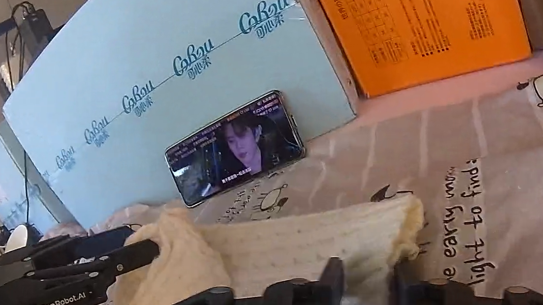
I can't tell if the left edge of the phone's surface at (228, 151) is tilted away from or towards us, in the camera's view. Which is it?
away
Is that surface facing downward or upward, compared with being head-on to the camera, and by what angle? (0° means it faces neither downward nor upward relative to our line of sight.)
down by 6°
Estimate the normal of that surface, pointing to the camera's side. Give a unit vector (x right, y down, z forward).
(-0.36, 0.10, -0.93)
